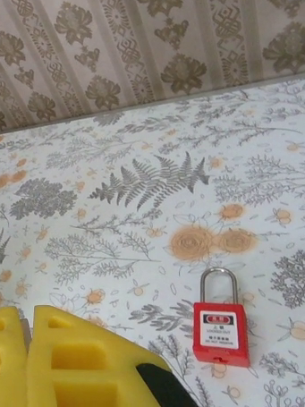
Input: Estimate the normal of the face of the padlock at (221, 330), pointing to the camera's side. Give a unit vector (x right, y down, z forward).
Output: [-0.26, -0.64, -0.72]
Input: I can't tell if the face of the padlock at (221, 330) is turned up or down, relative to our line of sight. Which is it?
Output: up
